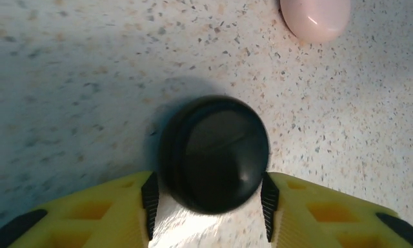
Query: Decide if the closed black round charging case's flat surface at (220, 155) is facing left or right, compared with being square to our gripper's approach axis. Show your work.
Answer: Normal (right, down, forward): [0.47, 0.00, -0.88]
Fingers: [0.02, -0.56, 0.83]
Result: Right.
